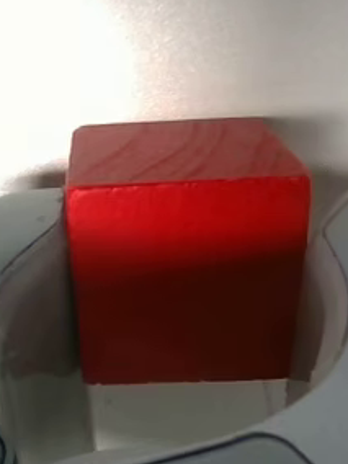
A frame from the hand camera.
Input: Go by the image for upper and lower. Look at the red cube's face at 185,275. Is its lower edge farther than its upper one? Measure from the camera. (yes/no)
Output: Yes
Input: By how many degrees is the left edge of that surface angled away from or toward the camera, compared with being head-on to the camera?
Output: Toward the camera by 6°
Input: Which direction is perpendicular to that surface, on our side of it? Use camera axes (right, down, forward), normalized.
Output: (0.08, 0.37, -0.93)
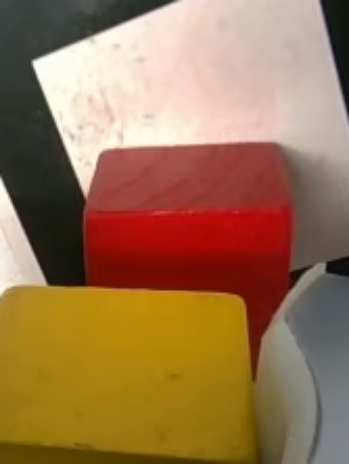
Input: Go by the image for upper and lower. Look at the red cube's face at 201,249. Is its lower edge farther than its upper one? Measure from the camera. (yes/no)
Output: Yes
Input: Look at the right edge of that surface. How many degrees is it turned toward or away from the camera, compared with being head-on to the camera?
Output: Toward the camera by 1°
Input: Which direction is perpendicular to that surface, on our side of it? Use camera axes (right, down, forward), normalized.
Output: (-0.05, 0.32, -0.94)
